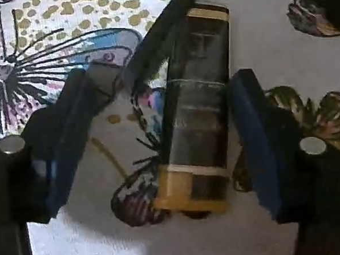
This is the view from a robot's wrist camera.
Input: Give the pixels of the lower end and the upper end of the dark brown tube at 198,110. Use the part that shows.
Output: 187,214 and 206,4
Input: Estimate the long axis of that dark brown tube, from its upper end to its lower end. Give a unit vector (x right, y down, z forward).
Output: (-0.11, 0.96, -0.25)
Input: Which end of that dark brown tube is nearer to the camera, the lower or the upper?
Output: lower
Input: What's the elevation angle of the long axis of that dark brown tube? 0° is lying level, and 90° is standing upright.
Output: 1 deg
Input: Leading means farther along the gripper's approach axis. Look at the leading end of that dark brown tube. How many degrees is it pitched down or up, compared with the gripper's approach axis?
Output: up by 38 deg
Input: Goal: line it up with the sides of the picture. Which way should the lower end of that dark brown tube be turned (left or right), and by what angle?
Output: turn it right by 5 deg
